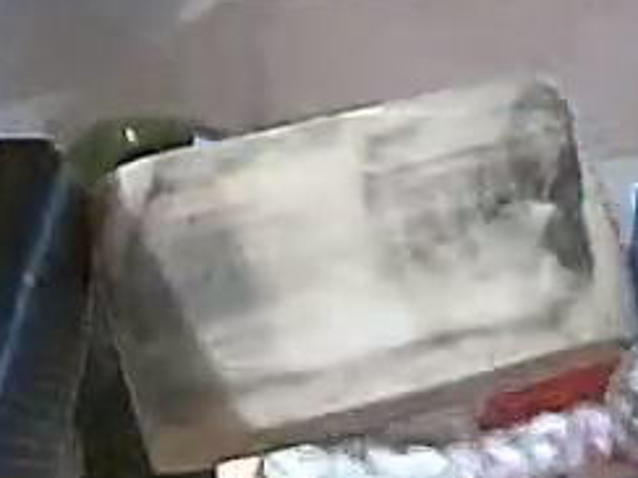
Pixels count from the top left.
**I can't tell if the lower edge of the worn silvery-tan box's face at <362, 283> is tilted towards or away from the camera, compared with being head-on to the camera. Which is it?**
towards

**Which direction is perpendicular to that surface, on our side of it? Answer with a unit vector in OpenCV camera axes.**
(0.07, -0.25, -0.97)

